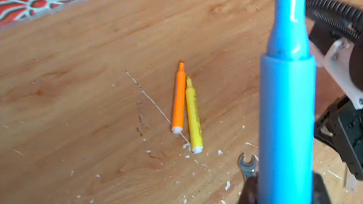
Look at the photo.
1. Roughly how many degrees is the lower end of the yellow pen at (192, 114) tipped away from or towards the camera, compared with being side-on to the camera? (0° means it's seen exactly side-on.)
27 degrees towards
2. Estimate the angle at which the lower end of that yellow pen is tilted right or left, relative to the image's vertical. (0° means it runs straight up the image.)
7 degrees right
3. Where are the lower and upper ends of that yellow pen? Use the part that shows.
(198, 153) and (187, 76)
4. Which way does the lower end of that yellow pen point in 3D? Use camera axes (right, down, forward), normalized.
(0.13, 0.86, -0.49)
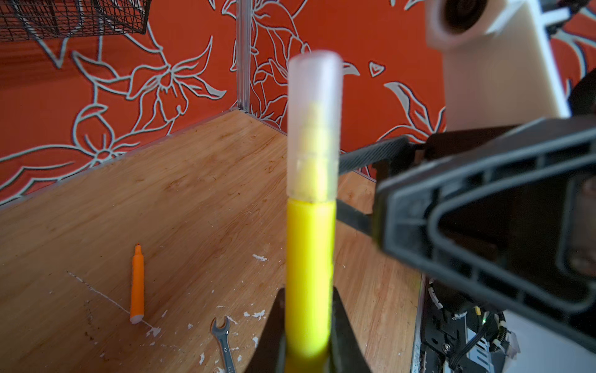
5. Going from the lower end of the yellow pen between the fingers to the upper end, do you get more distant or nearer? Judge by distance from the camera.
Nearer
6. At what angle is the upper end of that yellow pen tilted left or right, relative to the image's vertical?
1 degree right
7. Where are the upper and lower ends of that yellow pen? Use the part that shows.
(314, 50) and (307, 372)
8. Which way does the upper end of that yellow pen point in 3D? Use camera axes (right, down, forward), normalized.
(0.01, -0.98, -0.19)
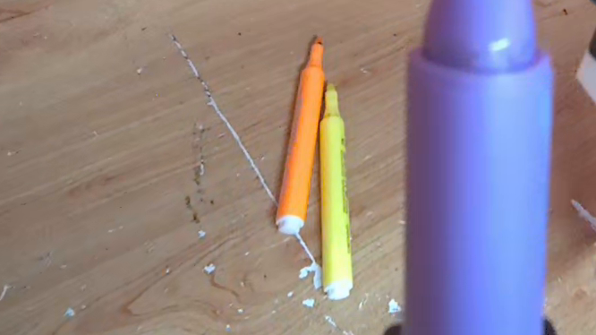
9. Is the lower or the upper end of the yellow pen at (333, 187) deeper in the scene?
Upper
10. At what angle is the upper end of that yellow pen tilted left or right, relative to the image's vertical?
2 degrees left
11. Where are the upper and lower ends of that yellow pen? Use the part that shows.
(329, 84) and (338, 299)
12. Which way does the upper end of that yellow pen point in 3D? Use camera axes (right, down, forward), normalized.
(-0.03, -0.91, 0.41)
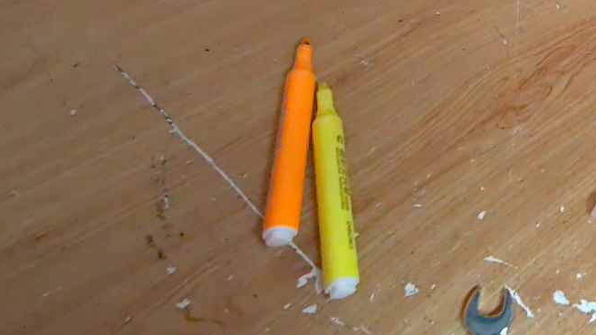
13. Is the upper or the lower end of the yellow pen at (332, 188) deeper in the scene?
Upper
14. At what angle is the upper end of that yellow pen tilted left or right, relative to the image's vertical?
5 degrees left
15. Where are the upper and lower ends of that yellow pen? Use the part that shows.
(323, 84) and (342, 298)
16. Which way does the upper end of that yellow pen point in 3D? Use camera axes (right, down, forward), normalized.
(-0.10, -0.87, 0.47)
